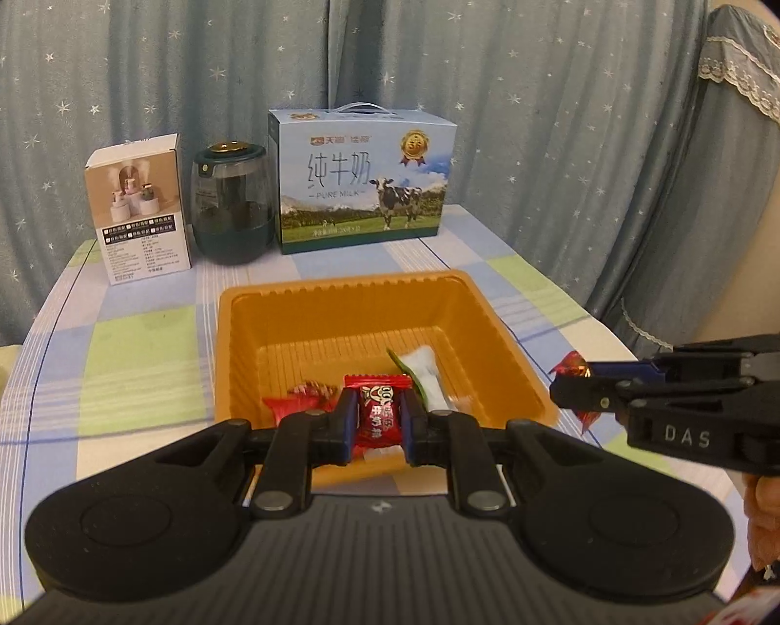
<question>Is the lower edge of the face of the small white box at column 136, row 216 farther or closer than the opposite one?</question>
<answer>Farther</answer>
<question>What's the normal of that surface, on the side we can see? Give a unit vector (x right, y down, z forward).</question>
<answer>[0.45, 0.58, -0.68]</answer>
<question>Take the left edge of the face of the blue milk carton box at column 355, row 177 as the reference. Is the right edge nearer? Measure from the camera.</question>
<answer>No</answer>
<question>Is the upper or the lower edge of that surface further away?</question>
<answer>The lower edge</answer>
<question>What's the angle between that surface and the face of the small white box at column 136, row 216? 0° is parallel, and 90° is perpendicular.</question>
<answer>3 deg</answer>
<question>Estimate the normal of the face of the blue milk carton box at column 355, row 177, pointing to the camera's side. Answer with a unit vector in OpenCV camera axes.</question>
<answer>[0.41, 0.59, -0.70]</answer>
